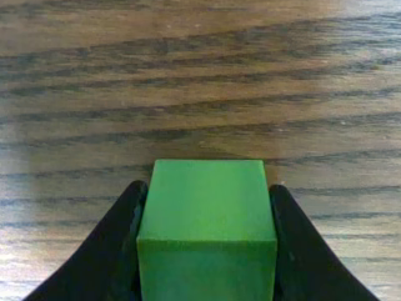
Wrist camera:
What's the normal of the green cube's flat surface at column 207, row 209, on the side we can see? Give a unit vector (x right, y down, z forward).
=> (0.00, -0.82, -0.57)
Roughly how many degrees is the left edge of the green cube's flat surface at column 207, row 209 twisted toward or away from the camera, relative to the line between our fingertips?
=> away by 1 degree
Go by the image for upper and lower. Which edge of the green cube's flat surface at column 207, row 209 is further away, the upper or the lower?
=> upper
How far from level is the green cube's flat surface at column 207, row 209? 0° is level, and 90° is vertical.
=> 86 degrees
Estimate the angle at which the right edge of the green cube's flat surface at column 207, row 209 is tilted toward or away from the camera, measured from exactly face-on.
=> away by 1 degree
